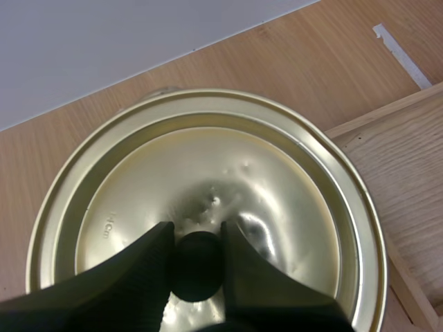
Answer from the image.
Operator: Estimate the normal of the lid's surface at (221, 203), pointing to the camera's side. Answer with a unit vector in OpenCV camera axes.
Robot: (-0.07, -0.13, -0.99)
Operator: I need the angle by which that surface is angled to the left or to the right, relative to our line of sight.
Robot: 4° to the left
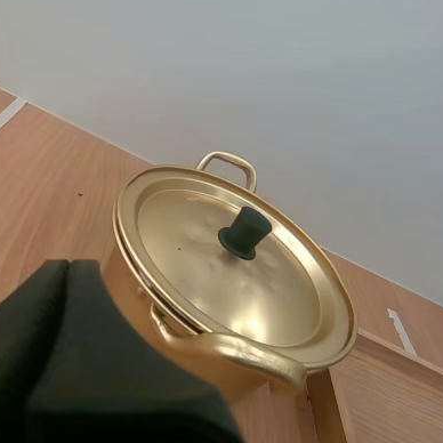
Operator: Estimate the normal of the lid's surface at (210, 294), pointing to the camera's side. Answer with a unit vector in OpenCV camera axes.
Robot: (0.49, -0.72, -0.49)
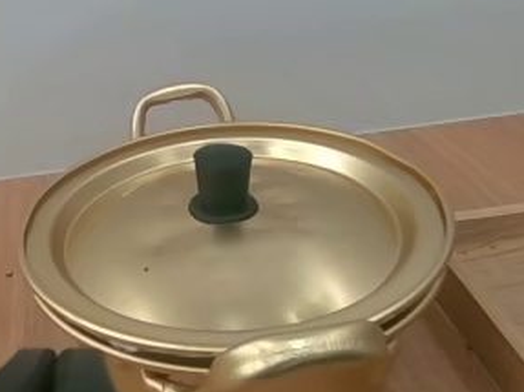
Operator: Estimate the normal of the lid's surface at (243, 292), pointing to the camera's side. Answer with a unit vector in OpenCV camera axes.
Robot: (-0.03, -0.85, -0.53)
